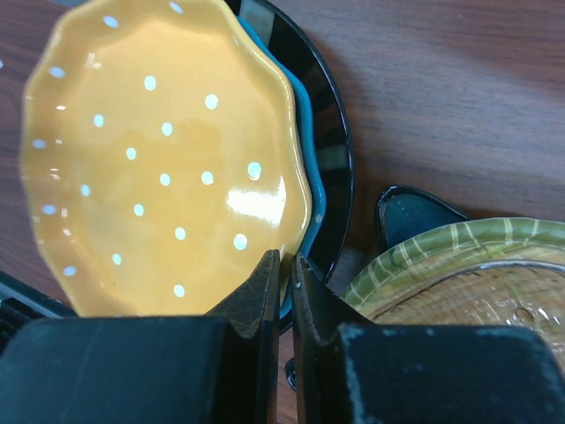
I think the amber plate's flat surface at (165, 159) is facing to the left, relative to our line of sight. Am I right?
yes
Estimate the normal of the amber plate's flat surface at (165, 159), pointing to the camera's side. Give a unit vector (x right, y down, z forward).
(-0.40, 0.18, -0.90)
